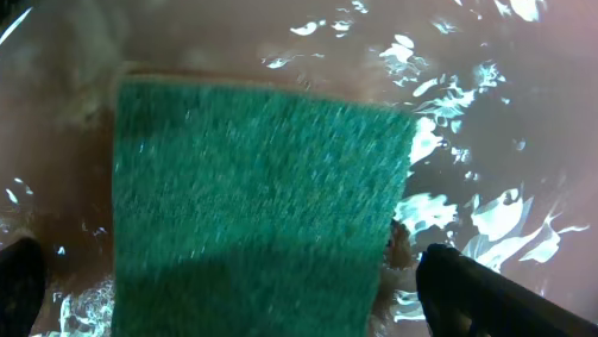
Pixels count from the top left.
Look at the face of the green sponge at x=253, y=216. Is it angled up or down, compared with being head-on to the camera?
down
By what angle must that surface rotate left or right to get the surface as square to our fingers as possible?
turn it left by 3 degrees
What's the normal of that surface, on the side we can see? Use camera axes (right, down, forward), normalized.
[0.22, 0.22, -0.95]
